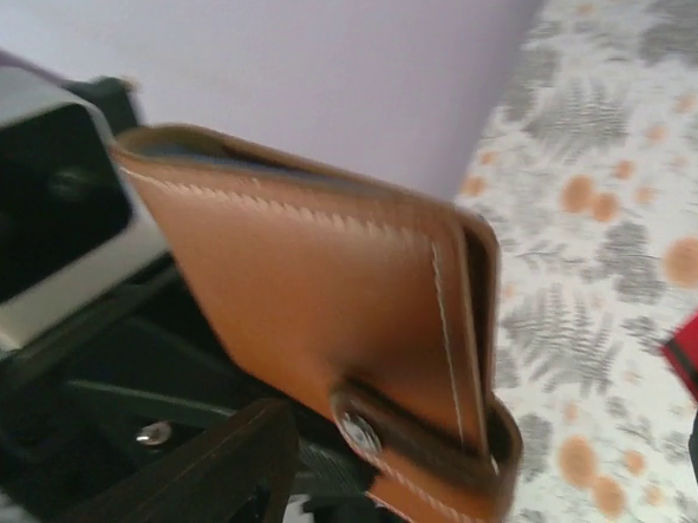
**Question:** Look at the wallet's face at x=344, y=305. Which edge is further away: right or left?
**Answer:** Left.

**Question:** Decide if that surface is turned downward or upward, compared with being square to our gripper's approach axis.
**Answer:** Down.

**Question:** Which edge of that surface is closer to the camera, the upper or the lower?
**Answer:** Upper.

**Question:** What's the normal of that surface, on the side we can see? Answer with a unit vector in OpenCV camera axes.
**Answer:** x=-0.63, y=0.55, z=-0.55

